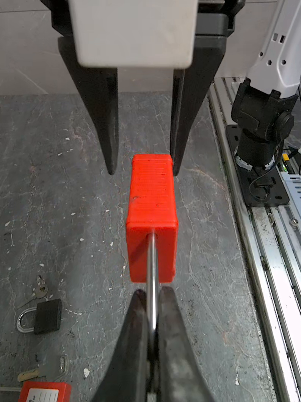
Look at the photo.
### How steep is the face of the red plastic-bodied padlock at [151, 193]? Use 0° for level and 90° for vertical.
8°

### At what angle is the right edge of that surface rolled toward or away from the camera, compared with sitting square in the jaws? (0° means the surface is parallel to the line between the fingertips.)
Toward the camera by 1°

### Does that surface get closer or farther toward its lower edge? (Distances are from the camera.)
Closer

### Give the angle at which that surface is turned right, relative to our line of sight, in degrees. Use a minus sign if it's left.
-1

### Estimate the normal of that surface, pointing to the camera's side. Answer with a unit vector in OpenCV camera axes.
x=-0.01, y=-0.72, z=-0.70

